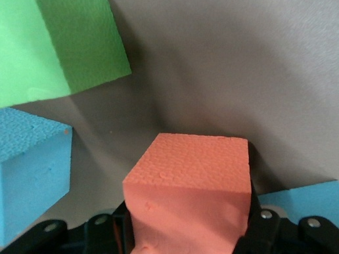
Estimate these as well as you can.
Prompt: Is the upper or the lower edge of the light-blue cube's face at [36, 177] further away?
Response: Lower

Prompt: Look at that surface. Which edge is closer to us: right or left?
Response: Left

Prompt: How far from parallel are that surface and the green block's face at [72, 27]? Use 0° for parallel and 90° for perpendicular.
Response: 29°

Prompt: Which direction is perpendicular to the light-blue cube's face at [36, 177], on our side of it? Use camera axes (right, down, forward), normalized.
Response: (0.90, 0.32, -0.29)

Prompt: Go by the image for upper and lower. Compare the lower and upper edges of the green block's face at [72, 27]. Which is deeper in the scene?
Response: Upper

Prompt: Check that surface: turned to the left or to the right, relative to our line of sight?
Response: Right

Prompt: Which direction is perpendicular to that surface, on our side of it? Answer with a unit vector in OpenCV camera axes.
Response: (0.89, -0.16, -0.42)

